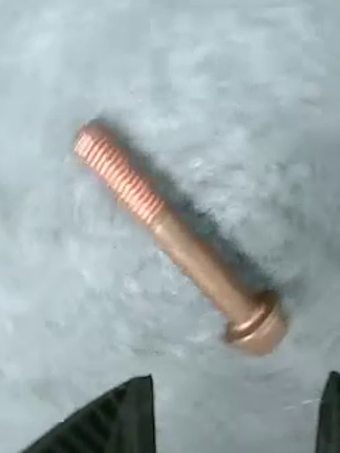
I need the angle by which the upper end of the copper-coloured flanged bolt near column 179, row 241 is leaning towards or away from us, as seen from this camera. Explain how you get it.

Ends: upper column 79, row 131; lower column 276, row 346
Axis, lower to upper (right, down, forward): x=-0.67, y=-0.73, z=-0.17
Result: towards us by 12 degrees

